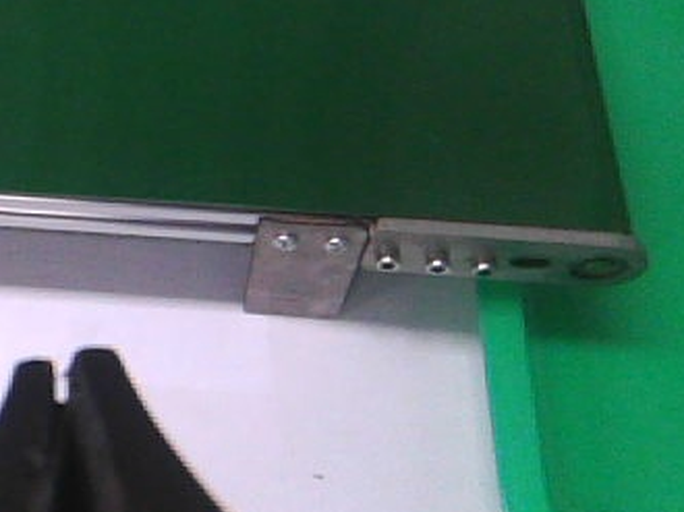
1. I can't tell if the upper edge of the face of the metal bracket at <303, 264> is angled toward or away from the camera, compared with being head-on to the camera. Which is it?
toward
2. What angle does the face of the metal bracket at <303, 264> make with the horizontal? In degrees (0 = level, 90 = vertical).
88°
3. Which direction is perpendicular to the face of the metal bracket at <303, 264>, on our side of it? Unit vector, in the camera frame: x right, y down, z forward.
(0.04, 0.88, -0.47)
